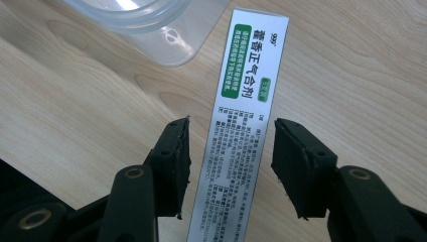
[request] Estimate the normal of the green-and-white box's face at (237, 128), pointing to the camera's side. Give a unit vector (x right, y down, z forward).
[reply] x=-0.04, y=0.00, z=-1.00
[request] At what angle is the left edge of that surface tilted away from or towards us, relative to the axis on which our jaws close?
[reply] 3 degrees away
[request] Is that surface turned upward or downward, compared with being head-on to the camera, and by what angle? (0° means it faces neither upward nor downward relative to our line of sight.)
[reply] 2 degrees down
